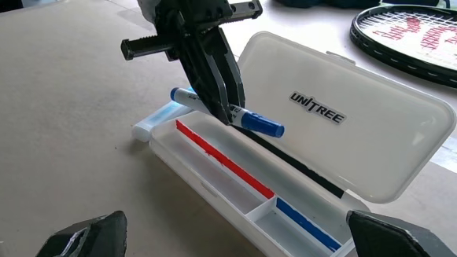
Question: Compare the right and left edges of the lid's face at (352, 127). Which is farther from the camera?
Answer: left

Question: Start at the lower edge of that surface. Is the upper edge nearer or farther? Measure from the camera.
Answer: farther

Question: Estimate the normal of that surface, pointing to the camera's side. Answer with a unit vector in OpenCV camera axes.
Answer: (-0.58, -0.23, -0.78)

